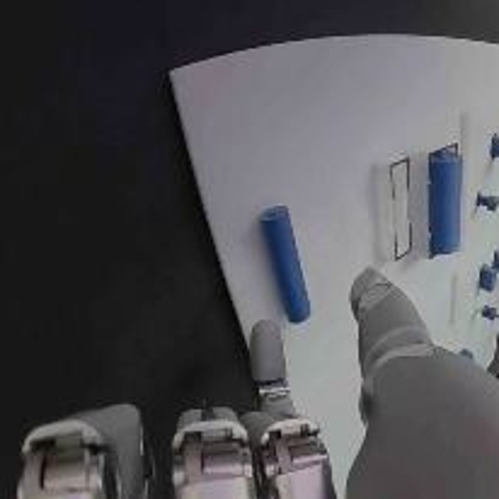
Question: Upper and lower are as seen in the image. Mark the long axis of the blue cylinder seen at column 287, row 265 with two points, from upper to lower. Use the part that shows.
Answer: column 272, row 208 and column 301, row 321

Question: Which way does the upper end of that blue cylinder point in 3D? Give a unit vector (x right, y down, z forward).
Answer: x=-0.33, y=-0.85, z=-0.40

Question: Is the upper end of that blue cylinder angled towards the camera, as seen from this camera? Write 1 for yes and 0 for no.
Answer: 1

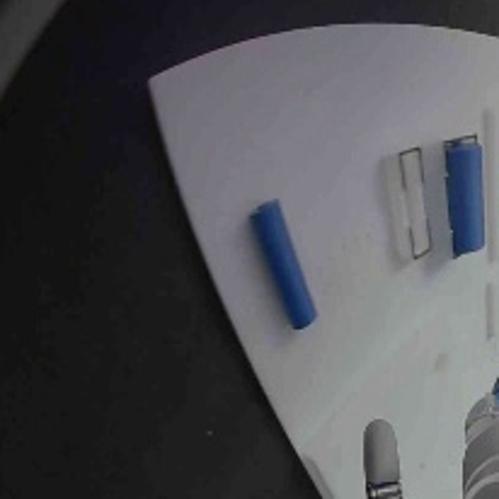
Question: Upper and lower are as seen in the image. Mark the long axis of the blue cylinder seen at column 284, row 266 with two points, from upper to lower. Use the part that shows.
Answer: column 263, row 204 and column 306, row 326

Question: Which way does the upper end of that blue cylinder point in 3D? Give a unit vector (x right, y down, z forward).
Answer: x=-0.44, y=-0.86, z=-0.24

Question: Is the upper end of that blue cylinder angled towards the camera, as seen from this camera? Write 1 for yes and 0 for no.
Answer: 1

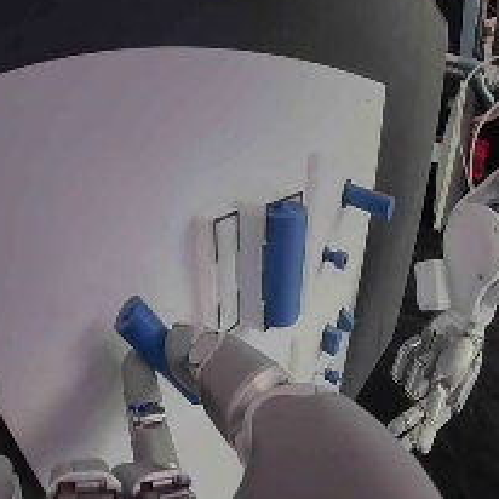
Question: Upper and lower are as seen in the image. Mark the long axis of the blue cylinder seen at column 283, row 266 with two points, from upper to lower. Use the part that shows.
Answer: column 288, row 201 and column 278, row 329

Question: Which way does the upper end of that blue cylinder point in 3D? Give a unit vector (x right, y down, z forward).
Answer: x=0.03, y=-0.93, z=-0.38

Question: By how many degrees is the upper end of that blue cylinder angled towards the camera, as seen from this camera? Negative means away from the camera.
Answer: 25

